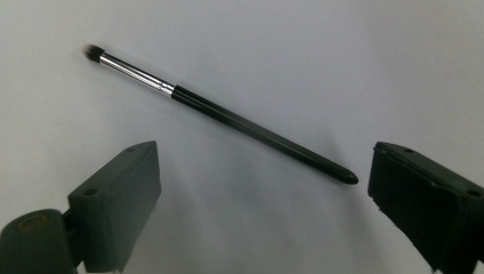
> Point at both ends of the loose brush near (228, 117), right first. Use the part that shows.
(358, 180) and (84, 47)
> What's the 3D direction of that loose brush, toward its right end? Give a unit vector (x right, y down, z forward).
x=0.90, y=0.44, z=-0.02
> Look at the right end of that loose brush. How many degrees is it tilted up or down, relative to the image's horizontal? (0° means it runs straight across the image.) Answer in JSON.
{"direction": "down", "degrees": 26}
